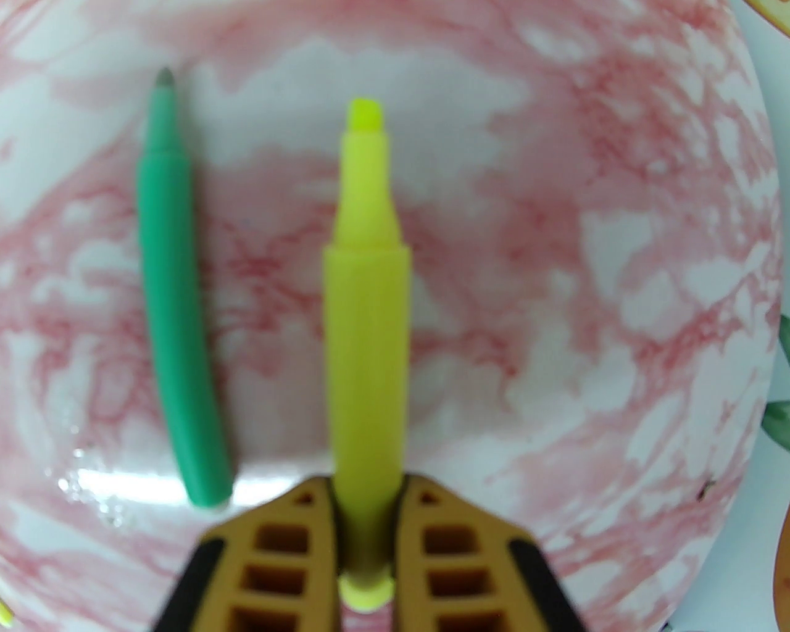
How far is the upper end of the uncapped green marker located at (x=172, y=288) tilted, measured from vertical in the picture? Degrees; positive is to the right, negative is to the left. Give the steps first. Ends: upper (x=168, y=68); lower (x=218, y=506)
Result: -6
